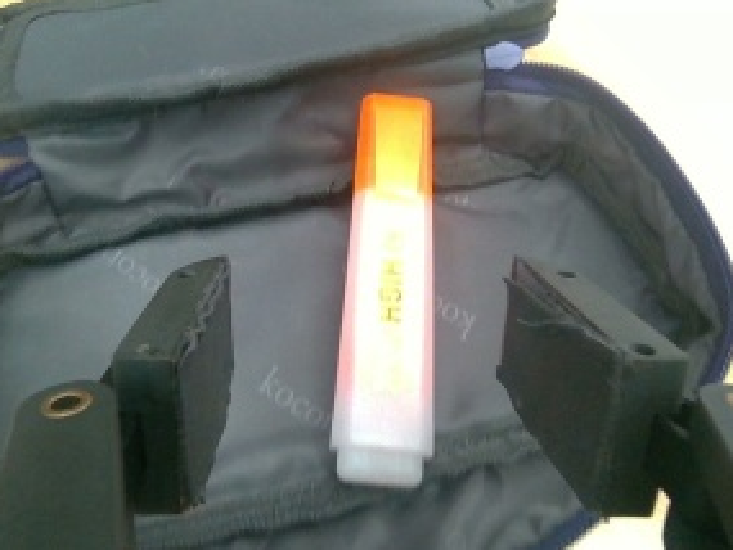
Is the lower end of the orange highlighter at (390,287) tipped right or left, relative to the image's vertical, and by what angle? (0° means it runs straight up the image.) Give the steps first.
Ends: lower (381,485); upper (398,94)
Result: 2° left
